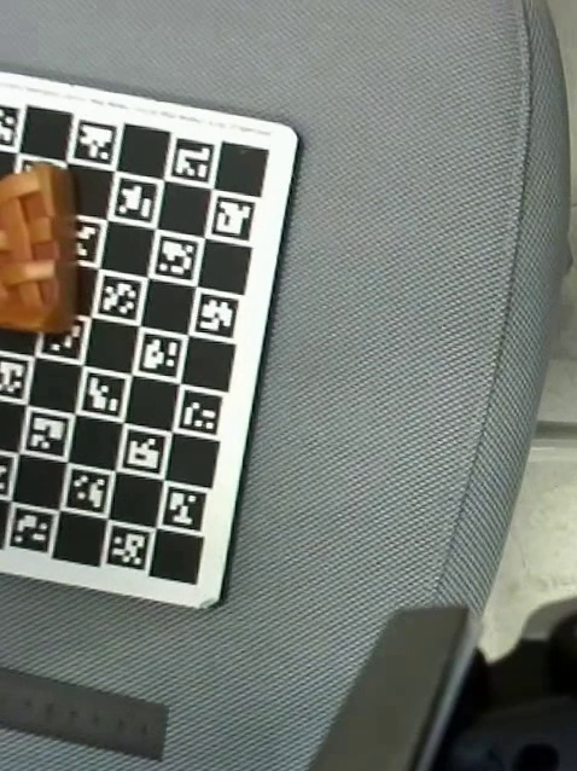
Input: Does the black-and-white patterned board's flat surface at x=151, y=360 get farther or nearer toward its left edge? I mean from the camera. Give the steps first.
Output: Normal (right, down, forward): (-0.46, 0.03, -0.89)
Result: farther
